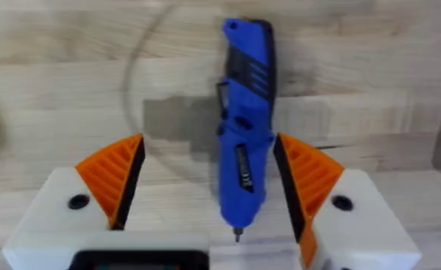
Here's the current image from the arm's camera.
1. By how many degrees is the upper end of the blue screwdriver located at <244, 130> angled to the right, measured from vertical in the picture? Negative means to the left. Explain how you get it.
Ends: upper <249, 18>; lower <240, 241>
Result: 3
